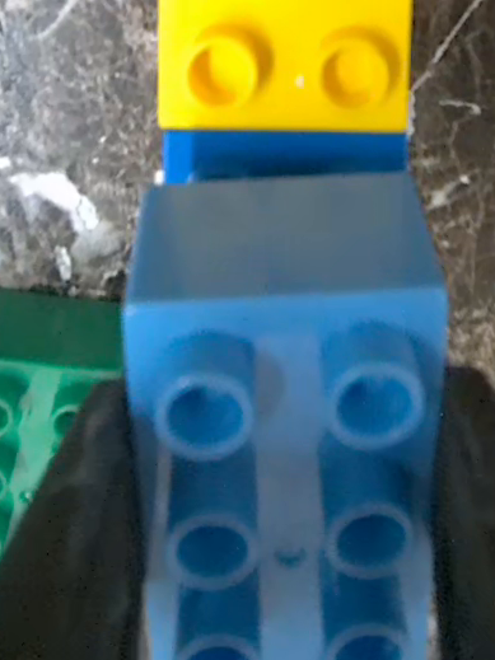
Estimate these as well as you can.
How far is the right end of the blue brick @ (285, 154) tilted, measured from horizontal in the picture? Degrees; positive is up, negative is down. 1
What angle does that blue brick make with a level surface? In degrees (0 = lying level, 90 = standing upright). 2 deg.
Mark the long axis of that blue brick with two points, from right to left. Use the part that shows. (408, 152) and (162, 156)
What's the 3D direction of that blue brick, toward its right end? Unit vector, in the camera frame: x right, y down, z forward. (1.00, -0.01, -0.03)
